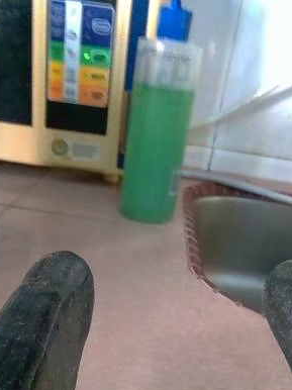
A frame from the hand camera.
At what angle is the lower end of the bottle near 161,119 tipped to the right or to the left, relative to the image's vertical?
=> 8 degrees left
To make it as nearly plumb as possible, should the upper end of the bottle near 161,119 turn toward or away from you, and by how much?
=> turn it 4 degrees toward me
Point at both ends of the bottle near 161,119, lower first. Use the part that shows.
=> 147,222 and 177,0
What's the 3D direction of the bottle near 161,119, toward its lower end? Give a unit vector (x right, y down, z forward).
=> x=-0.12, y=0.96, z=0.26
